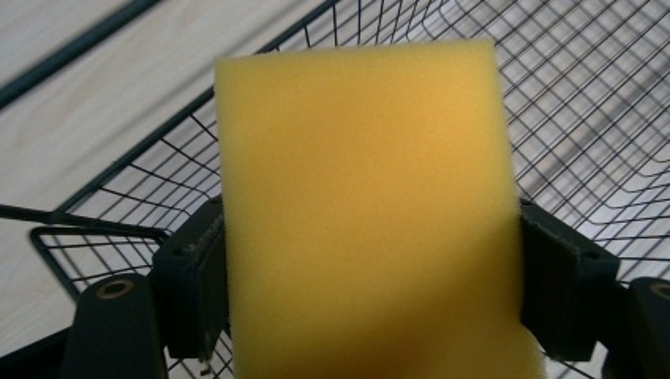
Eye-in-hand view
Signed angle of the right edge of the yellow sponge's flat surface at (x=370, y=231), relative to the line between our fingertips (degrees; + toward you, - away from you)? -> -2
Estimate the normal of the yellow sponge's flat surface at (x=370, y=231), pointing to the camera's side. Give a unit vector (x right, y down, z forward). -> [0.03, -0.06, -1.00]
